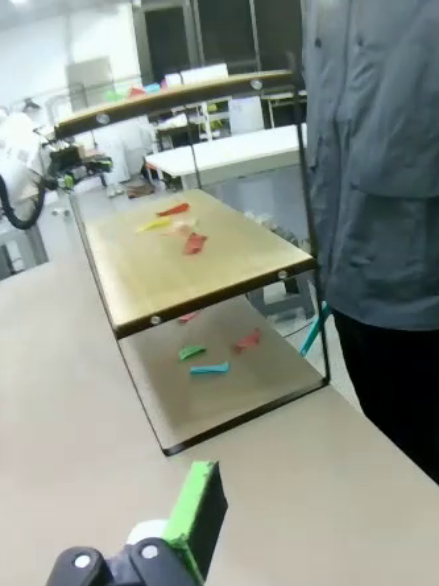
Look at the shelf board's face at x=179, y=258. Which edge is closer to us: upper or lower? lower
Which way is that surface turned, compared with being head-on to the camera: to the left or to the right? left
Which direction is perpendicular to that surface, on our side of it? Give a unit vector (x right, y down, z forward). [-0.19, -0.88, -0.44]
